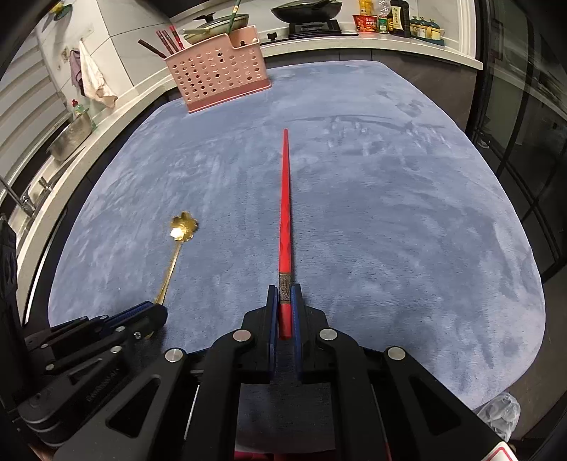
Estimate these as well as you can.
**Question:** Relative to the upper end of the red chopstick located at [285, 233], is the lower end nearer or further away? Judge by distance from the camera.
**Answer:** nearer

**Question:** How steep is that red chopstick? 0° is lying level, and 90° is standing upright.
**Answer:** 5°

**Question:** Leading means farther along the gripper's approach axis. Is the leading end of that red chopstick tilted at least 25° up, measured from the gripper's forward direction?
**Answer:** yep

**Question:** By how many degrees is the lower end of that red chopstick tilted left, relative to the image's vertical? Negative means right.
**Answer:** 0

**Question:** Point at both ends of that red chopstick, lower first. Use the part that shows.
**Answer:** [284, 339] and [285, 128]

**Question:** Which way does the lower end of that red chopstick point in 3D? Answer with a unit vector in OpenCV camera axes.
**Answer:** (-0.01, 0.77, -0.63)

